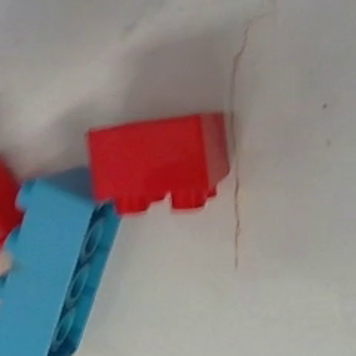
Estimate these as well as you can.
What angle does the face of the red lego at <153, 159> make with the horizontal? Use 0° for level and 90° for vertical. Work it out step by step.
Normal (right, down, forward): [-0.23, 0.15, -0.96]
Up: [-0.25, 0.14, -0.96]
Result: 1 degree

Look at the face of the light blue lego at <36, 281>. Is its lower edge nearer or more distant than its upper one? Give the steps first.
Normal (right, down, forward): [-0.24, 0.14, -0.96]
Result: More distant

